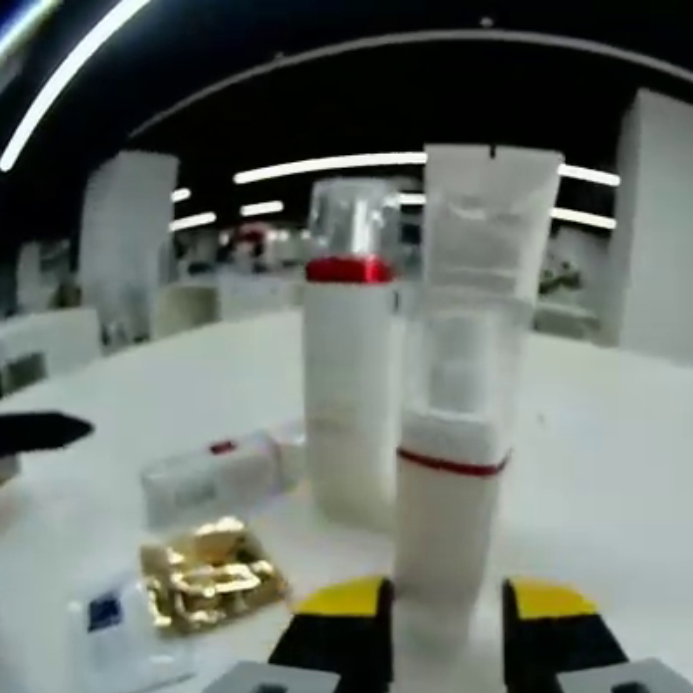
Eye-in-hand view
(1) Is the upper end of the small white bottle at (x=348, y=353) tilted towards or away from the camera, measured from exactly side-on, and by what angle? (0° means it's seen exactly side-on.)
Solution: Towards by 12 degrees.
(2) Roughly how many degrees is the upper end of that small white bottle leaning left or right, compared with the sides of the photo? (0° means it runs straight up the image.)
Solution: Right by 1 degree.
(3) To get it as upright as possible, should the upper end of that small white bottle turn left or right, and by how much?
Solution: 0 degrees.
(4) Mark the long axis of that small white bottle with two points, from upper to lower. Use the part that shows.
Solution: (x=359, y=179) and (x=353, y=530)
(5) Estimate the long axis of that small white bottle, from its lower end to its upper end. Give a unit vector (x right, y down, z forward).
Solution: x=0.01, y=-0.99, z=-0.15
